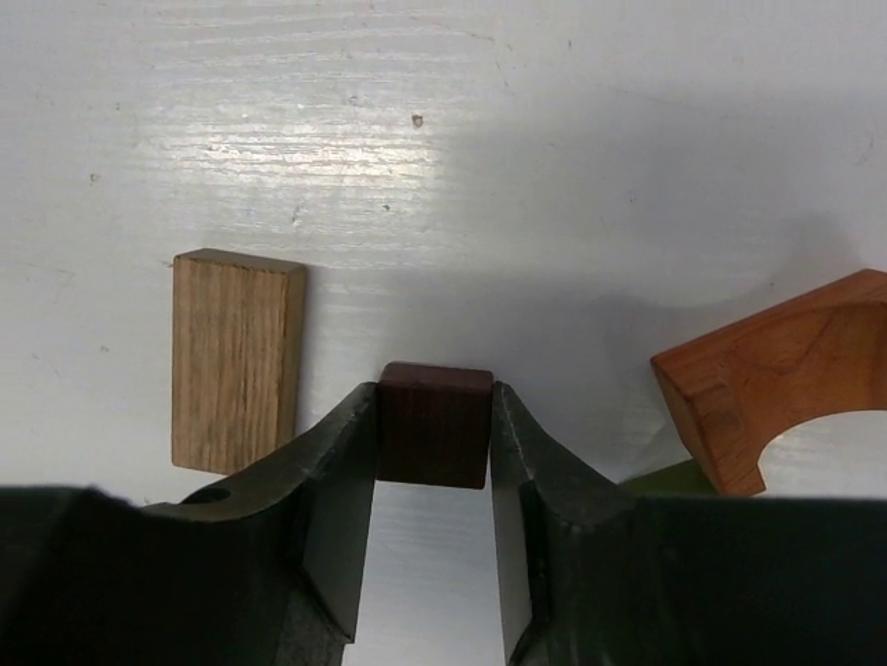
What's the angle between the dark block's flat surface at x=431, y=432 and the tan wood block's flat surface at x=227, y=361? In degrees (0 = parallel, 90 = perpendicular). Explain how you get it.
Normal (right, down, forward): (-0.07, 0.33, -0.94)
Other normal: (-0.06, 0.27, -0.96)
Result: 3°
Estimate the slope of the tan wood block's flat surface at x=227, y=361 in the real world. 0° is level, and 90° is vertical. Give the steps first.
Normal (right, down, forward): (-0.06, 0.27, -0.96)
Up: (-0.08, 0.26, -0.96)
Result: 1°
